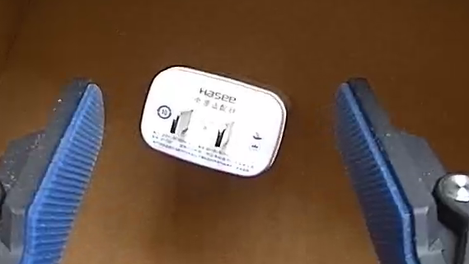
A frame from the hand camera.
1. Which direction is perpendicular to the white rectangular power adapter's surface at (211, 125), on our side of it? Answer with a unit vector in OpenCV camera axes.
[-0.15, 0.12, -0.98]
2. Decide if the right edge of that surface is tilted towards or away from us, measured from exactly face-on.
Towards
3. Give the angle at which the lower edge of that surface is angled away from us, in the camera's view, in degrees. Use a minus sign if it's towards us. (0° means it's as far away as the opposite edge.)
6
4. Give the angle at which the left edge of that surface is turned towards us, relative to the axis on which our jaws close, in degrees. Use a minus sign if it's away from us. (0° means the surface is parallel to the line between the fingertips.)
-10
